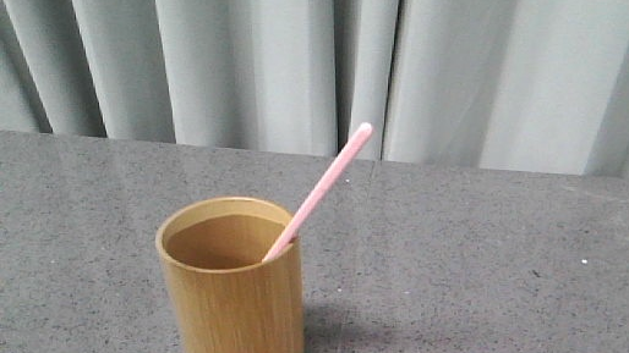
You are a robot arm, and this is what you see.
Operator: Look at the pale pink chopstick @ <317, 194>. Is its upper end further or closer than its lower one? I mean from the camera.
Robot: closer
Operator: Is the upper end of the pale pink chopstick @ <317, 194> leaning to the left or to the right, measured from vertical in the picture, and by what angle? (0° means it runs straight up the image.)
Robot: to the right by 37 deg
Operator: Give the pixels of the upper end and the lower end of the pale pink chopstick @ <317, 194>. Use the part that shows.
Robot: <369, 124> and <265, 264>
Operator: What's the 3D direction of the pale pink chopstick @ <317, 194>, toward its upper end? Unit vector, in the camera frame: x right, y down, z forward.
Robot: x=0.50, y=-0.68, z=-0.54
